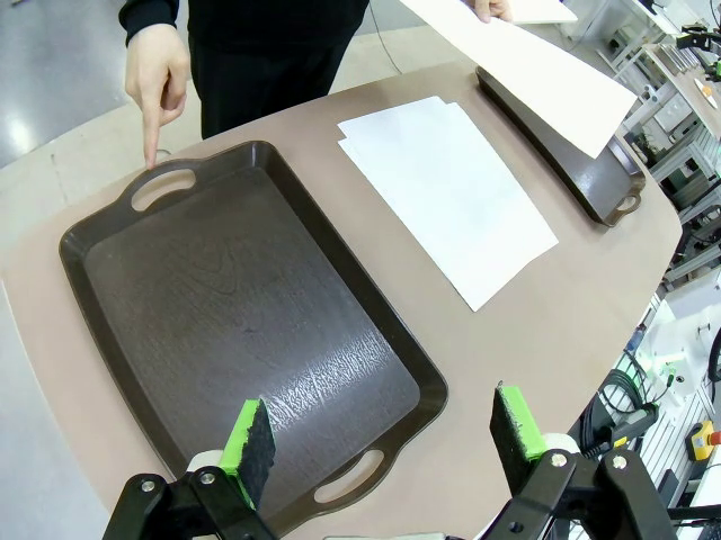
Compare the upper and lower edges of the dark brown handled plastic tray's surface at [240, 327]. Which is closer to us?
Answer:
the lower edge
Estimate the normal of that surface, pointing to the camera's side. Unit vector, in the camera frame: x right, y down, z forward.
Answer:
[0.28, -0.39, -0.88]
